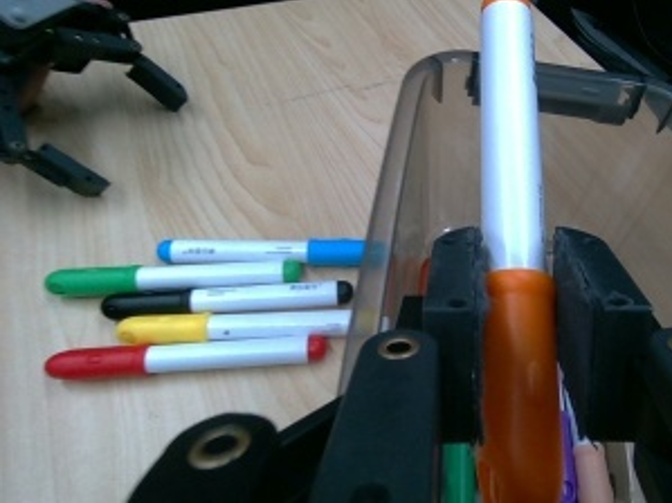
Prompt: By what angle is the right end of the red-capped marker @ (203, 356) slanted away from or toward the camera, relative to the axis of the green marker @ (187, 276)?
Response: 1° away from the camera

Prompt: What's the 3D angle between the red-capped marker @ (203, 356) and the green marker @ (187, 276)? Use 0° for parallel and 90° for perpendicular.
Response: 1°

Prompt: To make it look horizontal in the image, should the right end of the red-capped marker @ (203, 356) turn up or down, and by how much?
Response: Turn it 4° down

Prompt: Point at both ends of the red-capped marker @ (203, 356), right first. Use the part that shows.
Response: (327, 347) and (46, 367)

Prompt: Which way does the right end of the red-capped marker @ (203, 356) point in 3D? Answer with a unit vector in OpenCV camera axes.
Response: [1.00, -0.03, -0.06]

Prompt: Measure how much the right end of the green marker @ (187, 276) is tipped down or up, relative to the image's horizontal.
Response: 3° up

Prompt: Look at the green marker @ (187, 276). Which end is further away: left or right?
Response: The left end

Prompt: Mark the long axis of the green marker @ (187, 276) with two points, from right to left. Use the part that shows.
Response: (300, 270) and (46, 284)

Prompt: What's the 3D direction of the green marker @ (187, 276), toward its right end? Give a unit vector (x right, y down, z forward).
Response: [1.00, -0.04, -0.07]

